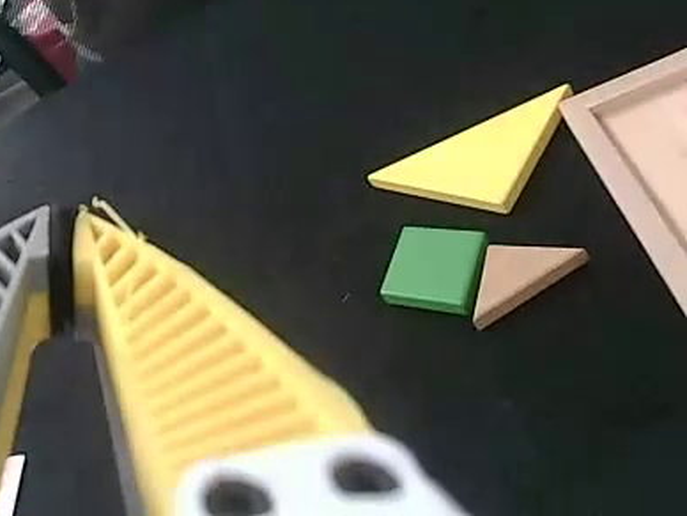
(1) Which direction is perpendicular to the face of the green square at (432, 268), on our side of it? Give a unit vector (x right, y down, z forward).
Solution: x=-0.46, y=-0.56, z=-0.69
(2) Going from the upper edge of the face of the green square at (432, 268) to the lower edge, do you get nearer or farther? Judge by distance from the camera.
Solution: Nearer.
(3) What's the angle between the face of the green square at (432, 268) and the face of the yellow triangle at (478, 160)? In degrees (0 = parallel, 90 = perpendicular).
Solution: 1 deg.
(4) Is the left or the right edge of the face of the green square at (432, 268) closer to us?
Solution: The right edge.
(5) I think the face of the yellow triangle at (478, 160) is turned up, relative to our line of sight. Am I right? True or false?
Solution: True.
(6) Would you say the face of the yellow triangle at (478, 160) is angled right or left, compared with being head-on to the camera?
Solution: Left.
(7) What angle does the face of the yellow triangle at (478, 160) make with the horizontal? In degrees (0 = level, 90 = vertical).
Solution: 2 deg.
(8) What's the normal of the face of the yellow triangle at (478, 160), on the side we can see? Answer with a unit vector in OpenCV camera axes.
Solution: x=-0.44, y=-0.57, z=-0.69
